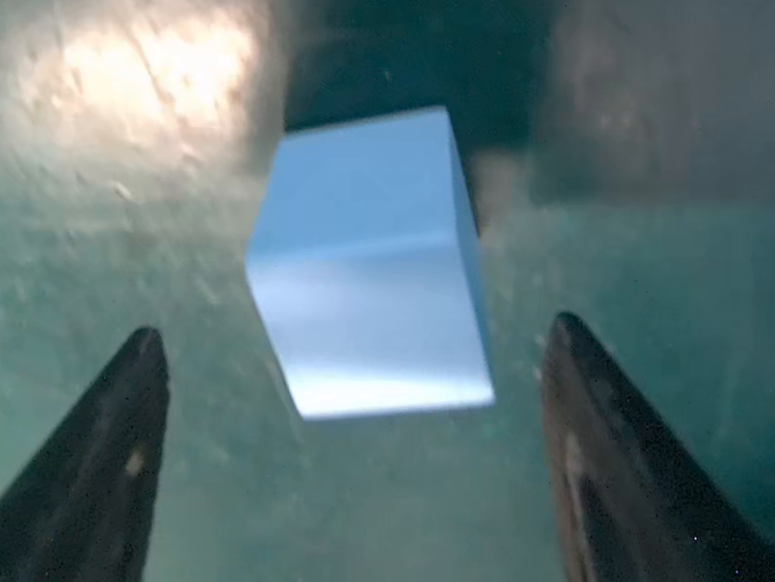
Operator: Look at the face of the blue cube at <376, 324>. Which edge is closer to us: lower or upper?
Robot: Upper
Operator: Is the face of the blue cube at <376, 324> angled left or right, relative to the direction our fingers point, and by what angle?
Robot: Left by 7 deg
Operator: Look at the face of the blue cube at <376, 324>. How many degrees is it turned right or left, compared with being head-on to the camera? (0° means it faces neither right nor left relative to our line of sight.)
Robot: Left by 6 deg
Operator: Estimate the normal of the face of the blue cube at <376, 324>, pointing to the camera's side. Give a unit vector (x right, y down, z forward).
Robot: [-0.06, 0.70, -0.71]
